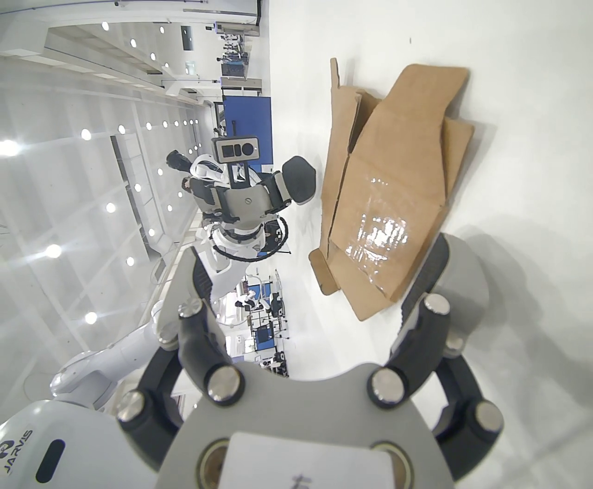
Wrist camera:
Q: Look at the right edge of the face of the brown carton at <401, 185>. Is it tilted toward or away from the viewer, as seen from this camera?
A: Toward the viewer.
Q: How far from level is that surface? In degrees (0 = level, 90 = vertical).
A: 12°.
